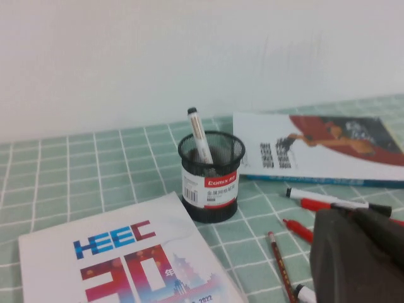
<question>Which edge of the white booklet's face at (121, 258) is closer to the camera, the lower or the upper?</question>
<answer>Lower</answer>
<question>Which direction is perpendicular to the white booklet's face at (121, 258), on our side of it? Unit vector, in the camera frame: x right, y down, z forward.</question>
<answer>x=0.01, y=-0.85, z=-0.52</answer>
